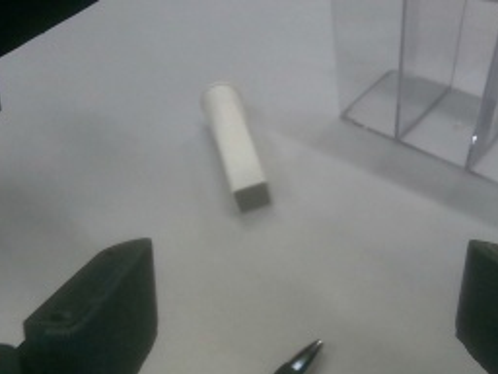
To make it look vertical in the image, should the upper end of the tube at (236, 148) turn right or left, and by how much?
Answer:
Turn it right by 18 deg
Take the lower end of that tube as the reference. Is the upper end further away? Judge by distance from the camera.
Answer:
Yes
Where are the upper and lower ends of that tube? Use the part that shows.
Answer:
(215, 84) and (255, 209)
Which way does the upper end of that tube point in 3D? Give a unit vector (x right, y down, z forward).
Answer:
x=-0.23, y=-0.71, z=0.67
